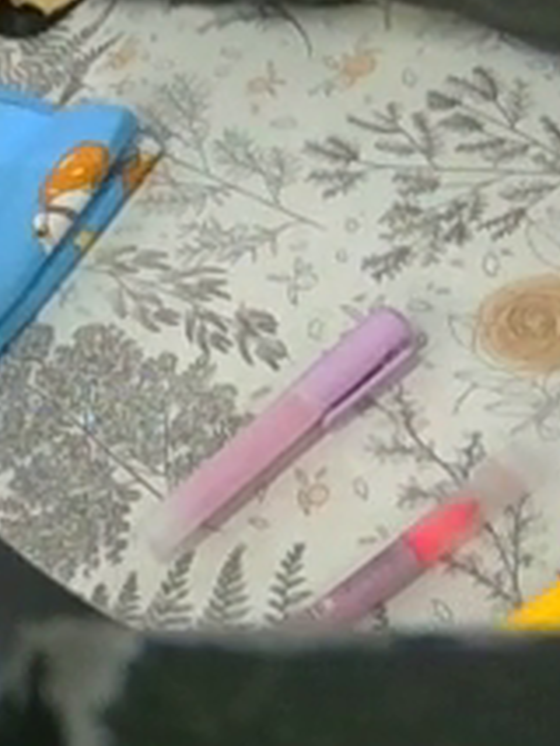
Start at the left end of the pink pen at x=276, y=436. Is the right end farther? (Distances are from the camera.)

yes

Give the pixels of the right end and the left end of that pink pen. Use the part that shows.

x=409, y=321 and x=147, y=546

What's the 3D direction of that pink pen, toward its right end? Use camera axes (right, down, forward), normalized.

[0.73, -0.66, 0.19]

